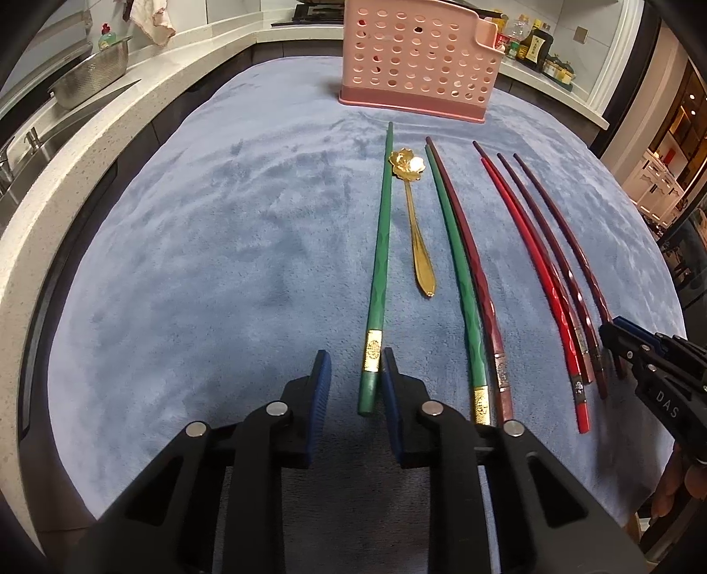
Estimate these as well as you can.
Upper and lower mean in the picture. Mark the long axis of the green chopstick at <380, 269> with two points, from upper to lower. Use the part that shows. <390, 122> and <365, 416>
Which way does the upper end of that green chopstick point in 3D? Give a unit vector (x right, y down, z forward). [0.12, -0.87, 0.48]
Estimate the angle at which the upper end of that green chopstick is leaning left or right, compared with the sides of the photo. 5 degrees right
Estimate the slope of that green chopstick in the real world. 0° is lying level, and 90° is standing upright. 0 degrees
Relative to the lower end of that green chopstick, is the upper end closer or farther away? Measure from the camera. Farther away
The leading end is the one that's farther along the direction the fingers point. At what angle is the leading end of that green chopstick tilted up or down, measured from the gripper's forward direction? 46 degrees up
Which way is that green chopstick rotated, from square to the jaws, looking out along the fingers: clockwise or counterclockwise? Clockwise
